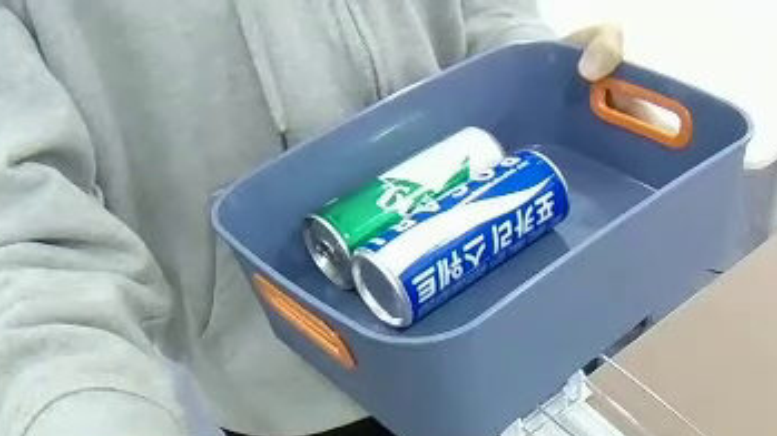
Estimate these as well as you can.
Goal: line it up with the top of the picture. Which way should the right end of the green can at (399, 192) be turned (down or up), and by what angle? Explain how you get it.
Ends: right (493, 135); left (306, 251)
Result: turn it 32° down
